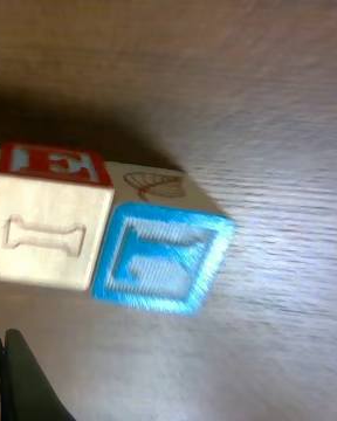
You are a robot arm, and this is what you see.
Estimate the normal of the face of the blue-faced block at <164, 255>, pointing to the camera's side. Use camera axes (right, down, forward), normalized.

(0.28, 0.44, -0.85)

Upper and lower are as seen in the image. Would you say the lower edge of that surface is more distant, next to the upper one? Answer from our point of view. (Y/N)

Y

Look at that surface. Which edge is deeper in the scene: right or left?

right

